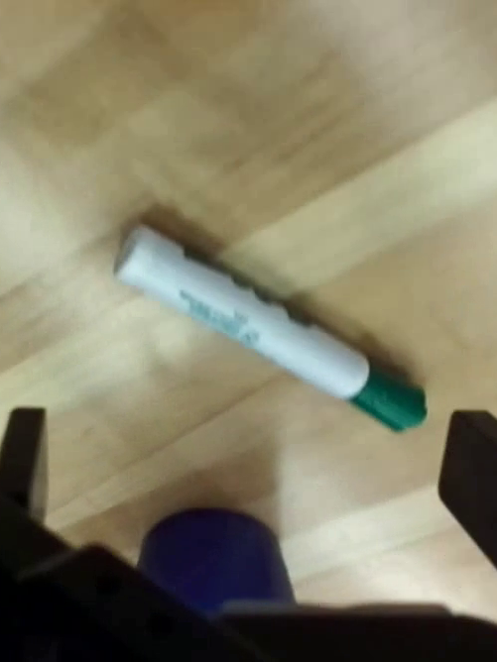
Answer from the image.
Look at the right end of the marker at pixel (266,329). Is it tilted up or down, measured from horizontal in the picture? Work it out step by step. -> Ends: right (424,419); left (120,246)
Result: Down
